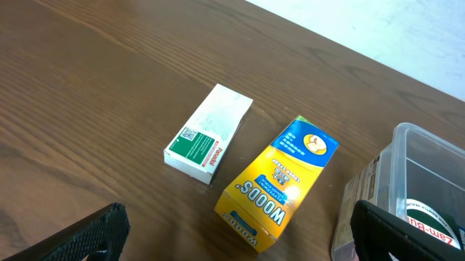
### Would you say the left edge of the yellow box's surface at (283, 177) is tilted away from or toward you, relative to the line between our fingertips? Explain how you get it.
Normal (right, down, forward): [0.23, -0.62, -0.75]
Line between the fingertips: [1.00, 0.01, -0.01]
Result: toward me

